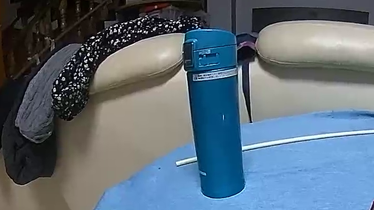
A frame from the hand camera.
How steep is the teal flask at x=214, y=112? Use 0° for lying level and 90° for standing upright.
87°
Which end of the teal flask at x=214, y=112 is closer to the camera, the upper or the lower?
upper
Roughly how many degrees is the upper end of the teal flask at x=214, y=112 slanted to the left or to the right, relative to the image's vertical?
left by 6°
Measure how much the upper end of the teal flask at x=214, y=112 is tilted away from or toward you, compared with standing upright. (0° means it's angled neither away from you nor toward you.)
toward by 2°
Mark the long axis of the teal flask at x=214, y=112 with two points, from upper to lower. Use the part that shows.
x=208, y=27 and x=225, y=198
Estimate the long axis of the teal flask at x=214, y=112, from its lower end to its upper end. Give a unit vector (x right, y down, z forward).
(-0.17, -0.96, -0.23)
